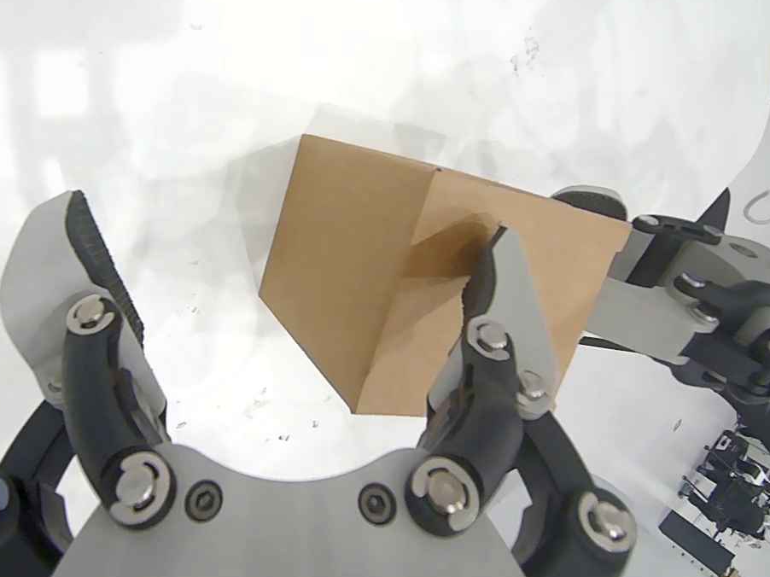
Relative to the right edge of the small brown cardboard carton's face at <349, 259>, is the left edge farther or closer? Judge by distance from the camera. Farther.
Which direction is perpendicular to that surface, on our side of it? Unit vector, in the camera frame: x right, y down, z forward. x=-0.74, y=-0.02, z=-0.67
